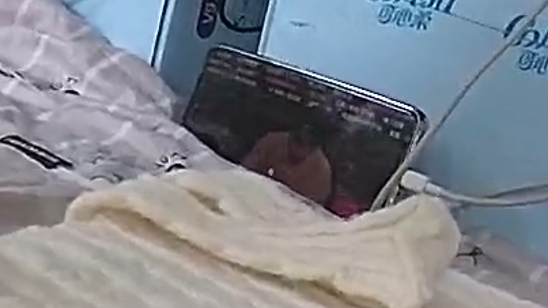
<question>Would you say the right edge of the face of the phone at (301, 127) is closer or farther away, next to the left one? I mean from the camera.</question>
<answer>closer</answer>
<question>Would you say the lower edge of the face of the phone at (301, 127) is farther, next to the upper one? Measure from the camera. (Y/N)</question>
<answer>N</answer>
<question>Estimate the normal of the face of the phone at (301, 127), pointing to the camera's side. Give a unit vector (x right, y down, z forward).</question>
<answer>x=-0.52, y=-0.29, z=-0.80</answer>
